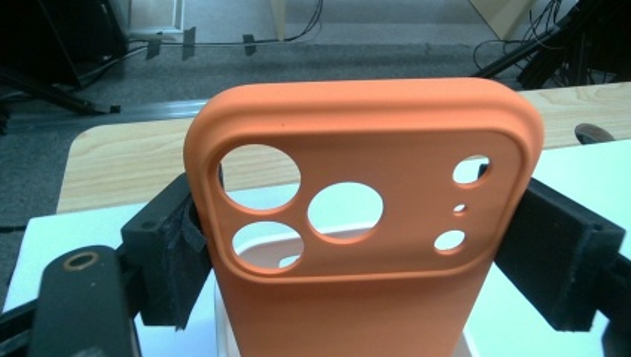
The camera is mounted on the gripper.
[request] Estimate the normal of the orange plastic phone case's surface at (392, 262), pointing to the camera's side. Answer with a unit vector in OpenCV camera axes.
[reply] x=0.05, y=0.50, z=-0.87
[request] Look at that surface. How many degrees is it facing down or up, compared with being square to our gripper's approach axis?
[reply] 12° down
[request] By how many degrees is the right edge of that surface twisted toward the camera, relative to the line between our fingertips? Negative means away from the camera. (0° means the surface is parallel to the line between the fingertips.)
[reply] -3
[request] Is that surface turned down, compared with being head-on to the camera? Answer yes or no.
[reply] Yes
